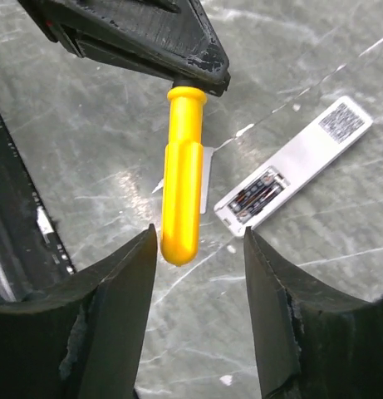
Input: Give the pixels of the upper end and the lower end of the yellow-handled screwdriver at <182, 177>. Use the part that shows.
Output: <187, 85> and <177, 265>
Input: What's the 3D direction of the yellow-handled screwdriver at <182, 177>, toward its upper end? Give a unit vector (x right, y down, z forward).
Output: (0.05, -0.98, 0.21)
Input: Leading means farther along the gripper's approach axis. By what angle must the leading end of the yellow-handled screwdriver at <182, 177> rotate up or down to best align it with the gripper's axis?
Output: turn it 27 degrees down
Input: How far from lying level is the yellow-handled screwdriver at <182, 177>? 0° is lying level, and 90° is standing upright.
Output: 2 degrees
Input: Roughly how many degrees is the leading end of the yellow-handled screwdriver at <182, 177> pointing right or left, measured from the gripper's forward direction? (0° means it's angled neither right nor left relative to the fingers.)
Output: 2 degrees right
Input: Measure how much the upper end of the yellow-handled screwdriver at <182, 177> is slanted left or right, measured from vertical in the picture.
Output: 3 degrees right
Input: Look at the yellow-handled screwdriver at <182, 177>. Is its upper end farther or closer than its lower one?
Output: farther
